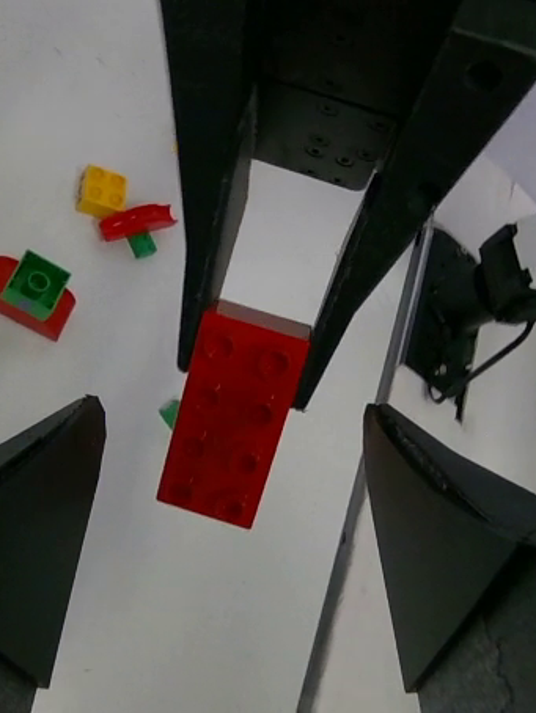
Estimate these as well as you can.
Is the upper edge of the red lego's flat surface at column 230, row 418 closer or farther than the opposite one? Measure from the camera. closer
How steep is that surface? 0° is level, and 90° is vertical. 50 degrees
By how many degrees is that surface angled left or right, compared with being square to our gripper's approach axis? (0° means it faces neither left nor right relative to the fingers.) left by 6 degrees
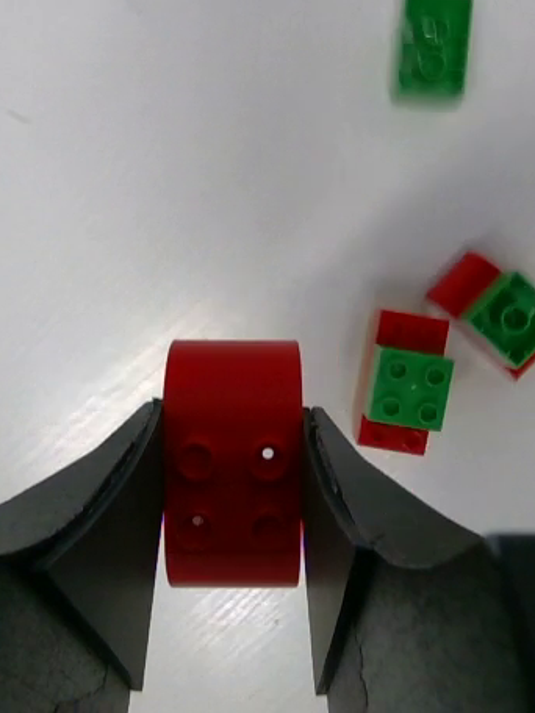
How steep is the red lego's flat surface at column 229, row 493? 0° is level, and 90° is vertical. 5 degrees
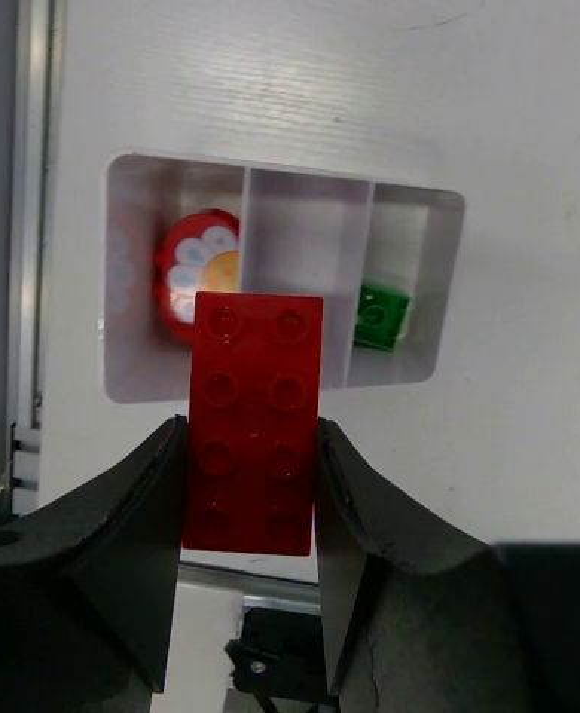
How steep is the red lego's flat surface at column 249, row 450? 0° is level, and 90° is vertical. 19 degrees
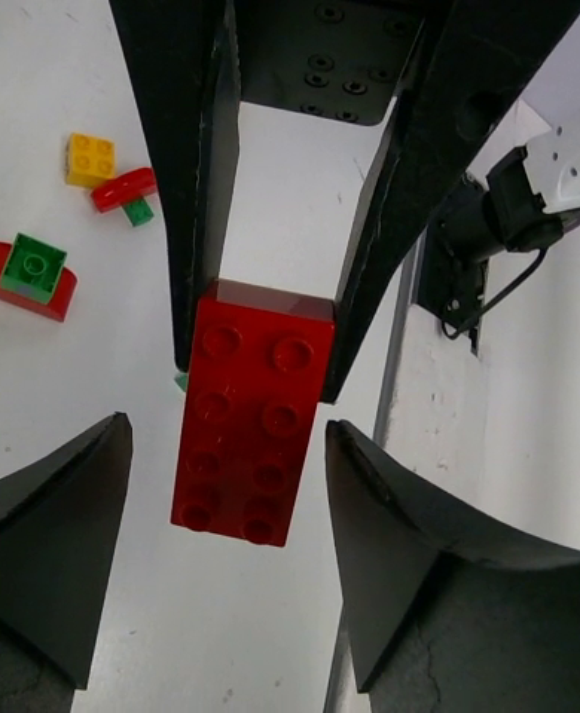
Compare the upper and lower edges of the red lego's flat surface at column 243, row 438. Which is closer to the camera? the upper edge
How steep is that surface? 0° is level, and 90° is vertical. 48 degrees
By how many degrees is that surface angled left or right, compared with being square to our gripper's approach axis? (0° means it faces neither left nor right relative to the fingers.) left by 4 degrees
